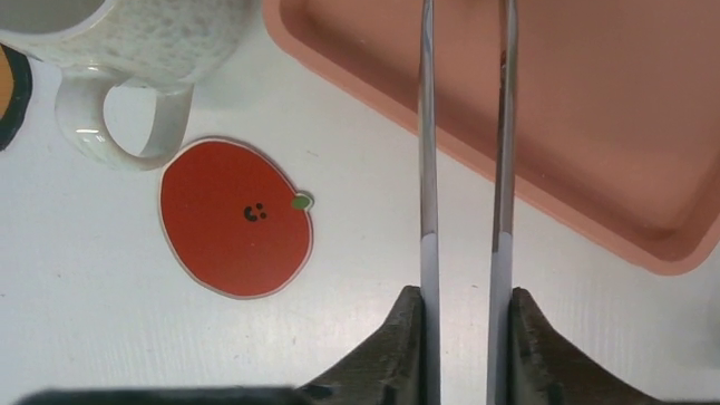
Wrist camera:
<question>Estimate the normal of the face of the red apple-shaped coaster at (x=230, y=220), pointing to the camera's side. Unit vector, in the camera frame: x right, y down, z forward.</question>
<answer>[-0.26, 0.16, -0.95]</answer>
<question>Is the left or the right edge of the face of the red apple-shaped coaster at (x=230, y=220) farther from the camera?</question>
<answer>left</answer>
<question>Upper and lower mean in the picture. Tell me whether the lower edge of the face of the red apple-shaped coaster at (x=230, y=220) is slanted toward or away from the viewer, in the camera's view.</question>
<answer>away</answer>
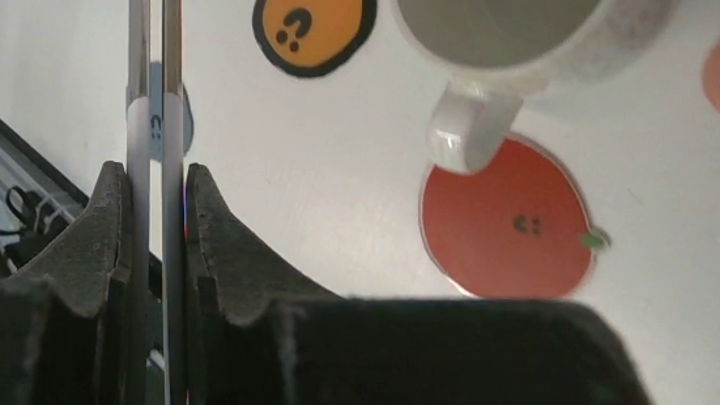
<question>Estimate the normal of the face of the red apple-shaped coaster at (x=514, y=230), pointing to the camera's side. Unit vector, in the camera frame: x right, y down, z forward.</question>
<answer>[-0.50, 0.19, -0.84]</answer>
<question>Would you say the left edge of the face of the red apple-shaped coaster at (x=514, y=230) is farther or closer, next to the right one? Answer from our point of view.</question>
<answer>farther</answer>
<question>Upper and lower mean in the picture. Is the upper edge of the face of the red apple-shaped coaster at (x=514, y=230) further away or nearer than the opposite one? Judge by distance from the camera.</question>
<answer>nearer</answer>
